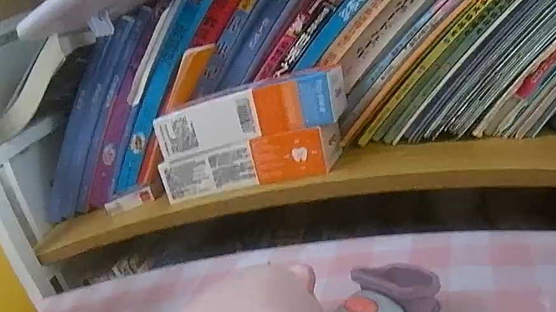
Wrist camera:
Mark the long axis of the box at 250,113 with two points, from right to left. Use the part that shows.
345,93 and 157,143

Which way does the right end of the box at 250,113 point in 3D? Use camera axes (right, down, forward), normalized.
(0.92, -0.17, -0.35)

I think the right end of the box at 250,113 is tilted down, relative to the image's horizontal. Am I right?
nope

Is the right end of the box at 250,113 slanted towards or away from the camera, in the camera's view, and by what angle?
24° towards the camera

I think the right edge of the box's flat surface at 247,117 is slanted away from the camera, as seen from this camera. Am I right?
nope

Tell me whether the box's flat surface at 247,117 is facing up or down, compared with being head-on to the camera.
down

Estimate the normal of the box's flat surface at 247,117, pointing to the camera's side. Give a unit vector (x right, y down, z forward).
(-0.29, 0.30, -0.91)

